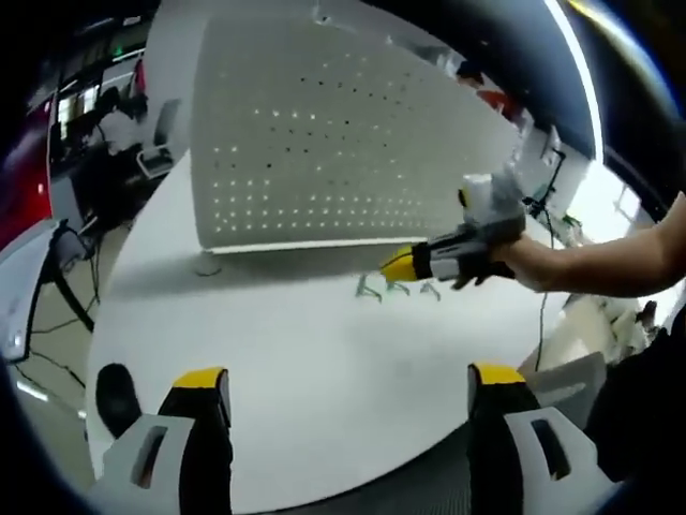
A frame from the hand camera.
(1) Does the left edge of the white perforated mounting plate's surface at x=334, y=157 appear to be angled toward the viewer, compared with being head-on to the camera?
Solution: Yes.
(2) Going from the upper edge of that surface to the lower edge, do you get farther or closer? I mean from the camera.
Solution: Farther.
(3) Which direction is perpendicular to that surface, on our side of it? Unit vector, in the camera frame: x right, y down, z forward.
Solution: [0.36, 0.65, -0.67]
